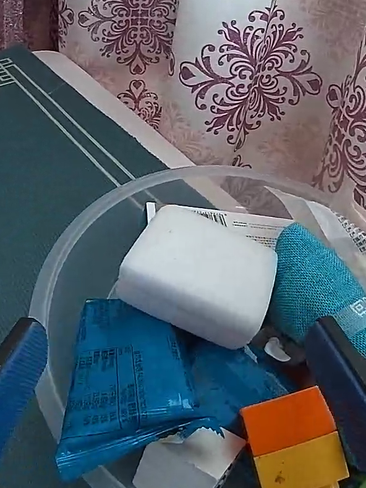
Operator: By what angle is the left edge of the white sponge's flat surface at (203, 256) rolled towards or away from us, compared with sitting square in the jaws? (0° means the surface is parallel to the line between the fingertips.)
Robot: Towards by 12°.
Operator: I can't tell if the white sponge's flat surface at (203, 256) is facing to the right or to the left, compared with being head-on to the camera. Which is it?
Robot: Right.
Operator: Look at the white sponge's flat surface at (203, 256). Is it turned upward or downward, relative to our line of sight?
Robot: Up.
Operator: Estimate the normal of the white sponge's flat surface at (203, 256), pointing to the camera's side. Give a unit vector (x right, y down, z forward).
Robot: (0.22, -0.55, -0.80)
